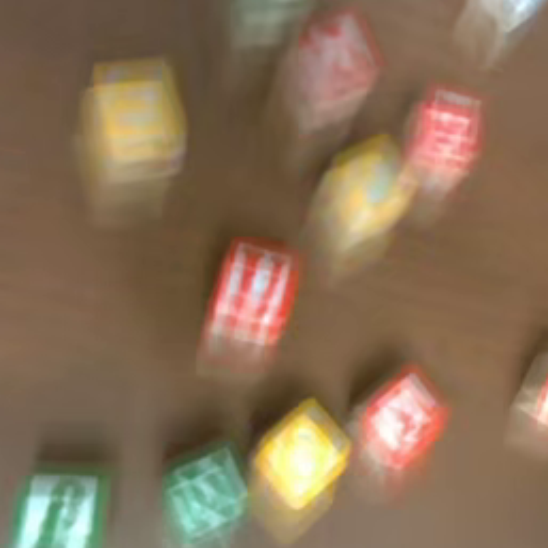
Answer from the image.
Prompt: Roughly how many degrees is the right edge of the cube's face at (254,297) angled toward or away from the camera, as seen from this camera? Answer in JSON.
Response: {"direction": "away", "degrees": 6}

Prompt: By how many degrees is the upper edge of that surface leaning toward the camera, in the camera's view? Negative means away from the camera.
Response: -11

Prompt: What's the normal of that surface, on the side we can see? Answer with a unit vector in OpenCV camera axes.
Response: [0.14, -0.22, -0.97]

